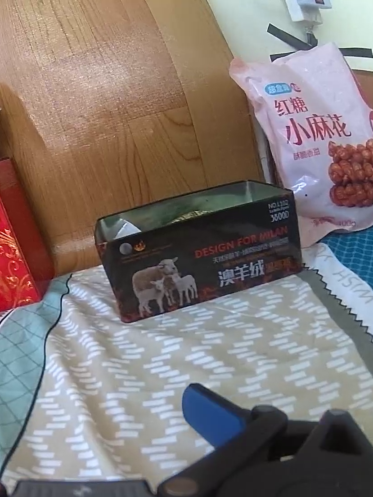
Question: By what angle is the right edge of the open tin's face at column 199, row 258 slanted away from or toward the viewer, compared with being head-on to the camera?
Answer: away by 17 degrees

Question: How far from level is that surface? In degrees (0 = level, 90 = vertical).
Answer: 86 degrees

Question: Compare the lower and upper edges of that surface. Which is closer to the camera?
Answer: upper

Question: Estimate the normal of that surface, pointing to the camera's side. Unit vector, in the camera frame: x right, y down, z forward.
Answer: (0.25, 0.27, -0.93)

